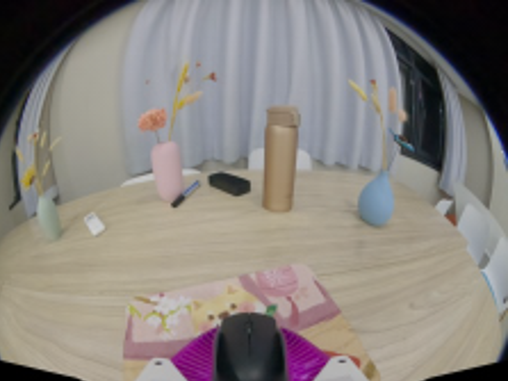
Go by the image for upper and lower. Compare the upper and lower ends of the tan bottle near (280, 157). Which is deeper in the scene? Lower
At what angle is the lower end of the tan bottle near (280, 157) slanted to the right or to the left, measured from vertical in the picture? 4 degrees left
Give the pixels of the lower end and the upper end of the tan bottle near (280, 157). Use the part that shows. (276, 211) and (283, 105)
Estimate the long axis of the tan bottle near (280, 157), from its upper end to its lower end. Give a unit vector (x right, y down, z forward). x=-0.02, y=0.92, z=0.39
